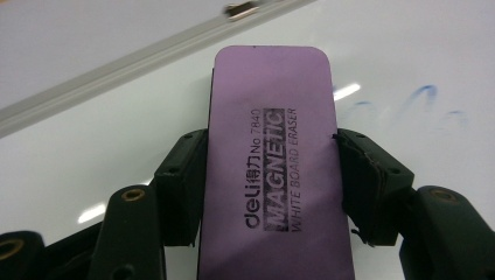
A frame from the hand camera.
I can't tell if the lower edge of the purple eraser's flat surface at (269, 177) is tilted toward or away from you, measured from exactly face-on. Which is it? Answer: Toward
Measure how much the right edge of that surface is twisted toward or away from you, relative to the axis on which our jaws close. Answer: 0 degrees
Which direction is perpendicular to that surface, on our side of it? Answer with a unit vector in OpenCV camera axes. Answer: x=0.00, y=-0.37, z=-0.93
